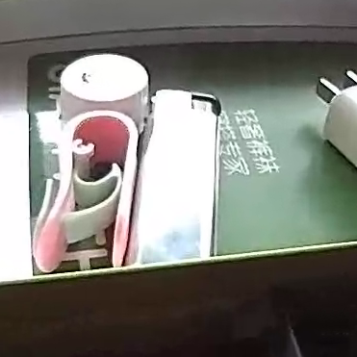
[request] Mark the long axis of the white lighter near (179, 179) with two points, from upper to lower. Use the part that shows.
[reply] (185, 91) and (173, 268)
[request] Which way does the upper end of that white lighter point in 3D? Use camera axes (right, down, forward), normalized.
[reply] x=0.05, y=-0.72, z=0.70
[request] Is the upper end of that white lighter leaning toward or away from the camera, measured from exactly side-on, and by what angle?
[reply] 45° away from the camera.
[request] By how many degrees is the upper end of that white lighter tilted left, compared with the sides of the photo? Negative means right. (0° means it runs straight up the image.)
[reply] -4
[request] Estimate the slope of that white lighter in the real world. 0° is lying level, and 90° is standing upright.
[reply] 1°.
